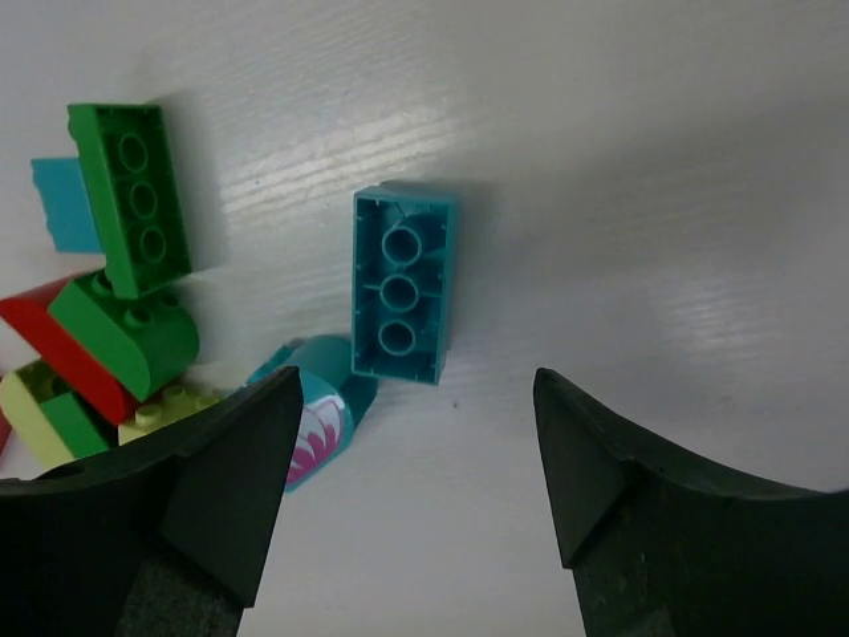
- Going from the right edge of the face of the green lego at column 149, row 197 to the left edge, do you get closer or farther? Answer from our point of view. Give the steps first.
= Normal (right, down, forward): [0.95, 0.09, -0.29]
Result: Closer
